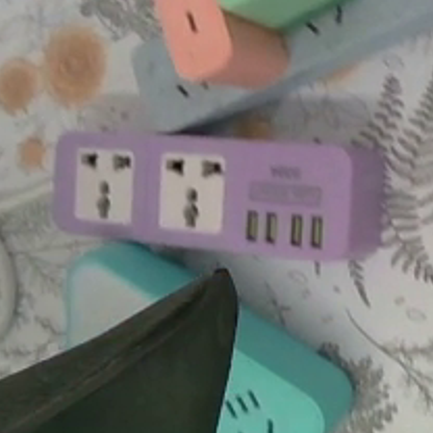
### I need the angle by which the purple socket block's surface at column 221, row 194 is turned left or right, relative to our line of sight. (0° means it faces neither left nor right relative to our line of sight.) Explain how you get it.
Normal (right, down, forward): x=-0.59, y=0.03, z=-0.80
Result: 36 deg left

